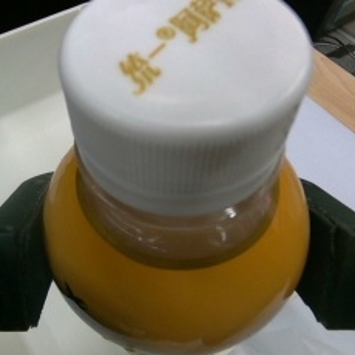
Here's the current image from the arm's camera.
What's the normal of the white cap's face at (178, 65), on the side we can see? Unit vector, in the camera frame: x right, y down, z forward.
[0.06, -0.44, -0.89]

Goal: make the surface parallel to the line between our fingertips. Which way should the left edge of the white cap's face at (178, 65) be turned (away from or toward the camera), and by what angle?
Turn it 2 degrees toward the camera

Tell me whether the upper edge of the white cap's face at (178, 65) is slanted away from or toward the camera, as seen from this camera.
Away

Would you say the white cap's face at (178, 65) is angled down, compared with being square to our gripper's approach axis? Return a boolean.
False

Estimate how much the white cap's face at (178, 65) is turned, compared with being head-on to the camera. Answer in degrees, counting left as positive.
-4

